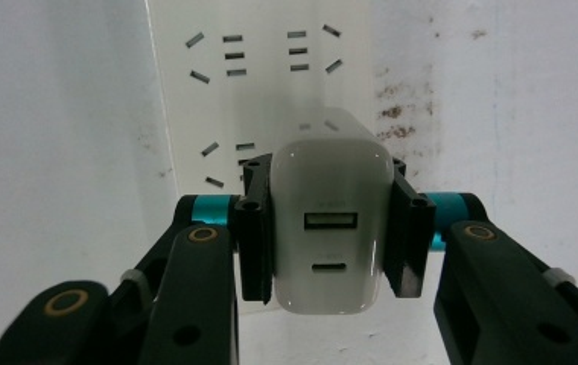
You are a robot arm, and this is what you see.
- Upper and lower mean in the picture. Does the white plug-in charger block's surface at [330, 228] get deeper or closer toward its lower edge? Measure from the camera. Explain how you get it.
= Normal (right, down, forward): (0.03, 0.31, -0.95)
Result: deeper
